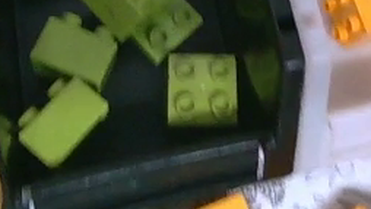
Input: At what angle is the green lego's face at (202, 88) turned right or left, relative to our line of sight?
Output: 9 degrees right.
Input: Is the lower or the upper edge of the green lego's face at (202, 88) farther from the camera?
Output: Upper.
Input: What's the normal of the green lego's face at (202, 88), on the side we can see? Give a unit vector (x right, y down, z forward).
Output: [0.12, -0.18, -0.98]
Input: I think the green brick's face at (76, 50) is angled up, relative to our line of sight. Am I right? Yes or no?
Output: Yes.
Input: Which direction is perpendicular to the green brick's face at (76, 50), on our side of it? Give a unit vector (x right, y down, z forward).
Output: [0.14, -0.15, -0.98]
